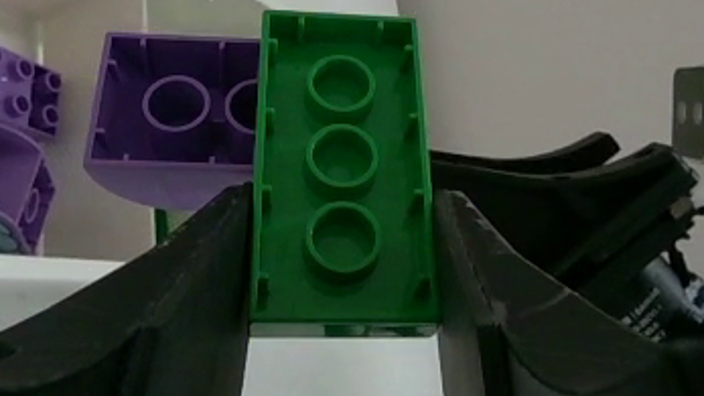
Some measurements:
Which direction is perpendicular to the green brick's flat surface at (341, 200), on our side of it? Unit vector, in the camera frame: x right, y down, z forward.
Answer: (0.12, -0.47, -0.88)
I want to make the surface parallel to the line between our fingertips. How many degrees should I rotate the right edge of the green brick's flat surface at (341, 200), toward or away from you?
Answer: Turn it 9° toward me
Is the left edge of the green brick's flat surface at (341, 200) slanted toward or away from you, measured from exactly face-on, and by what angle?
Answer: 7° toward me
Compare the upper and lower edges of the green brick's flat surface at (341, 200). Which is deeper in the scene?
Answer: The upper edge
